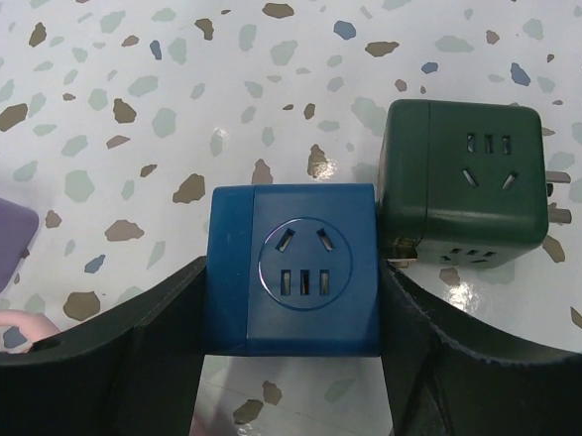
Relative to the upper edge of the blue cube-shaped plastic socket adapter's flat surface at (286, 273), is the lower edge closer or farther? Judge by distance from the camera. Closer.
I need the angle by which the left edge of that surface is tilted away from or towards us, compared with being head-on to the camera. 6 degrees away from us.
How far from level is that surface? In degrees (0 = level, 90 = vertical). 2 degrees.
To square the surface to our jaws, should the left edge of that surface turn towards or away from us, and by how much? Turn it 3 degrees towards us.
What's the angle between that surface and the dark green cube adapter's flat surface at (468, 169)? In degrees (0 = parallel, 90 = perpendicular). 3 degrees.
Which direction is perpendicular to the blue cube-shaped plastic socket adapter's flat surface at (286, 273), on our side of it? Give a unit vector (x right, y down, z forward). (-0.09, -0.30, -0.95)
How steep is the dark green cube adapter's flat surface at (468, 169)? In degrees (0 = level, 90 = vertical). 1 degree.
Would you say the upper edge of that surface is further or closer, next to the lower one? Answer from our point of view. Further.
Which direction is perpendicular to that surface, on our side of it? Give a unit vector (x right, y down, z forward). (-0.15, -0.28, -0.95)
